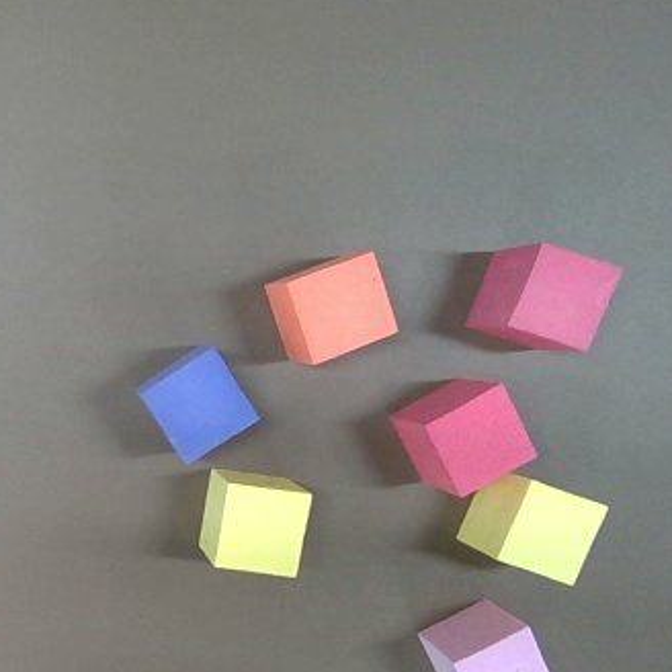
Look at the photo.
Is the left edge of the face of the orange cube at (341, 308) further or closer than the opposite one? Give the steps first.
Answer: Normal (right, down, forward): [0.35, 0.02, -0.94]
Result: closer
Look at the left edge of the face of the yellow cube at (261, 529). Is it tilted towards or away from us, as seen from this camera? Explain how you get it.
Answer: Normal (right, down, forward): [0.34, 0.00, -0.94]
Result: towards us
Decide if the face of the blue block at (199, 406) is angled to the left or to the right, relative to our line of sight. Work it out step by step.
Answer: Normal (right, down, forward): [0.33, 0.02, -0.95]
Result: to the right
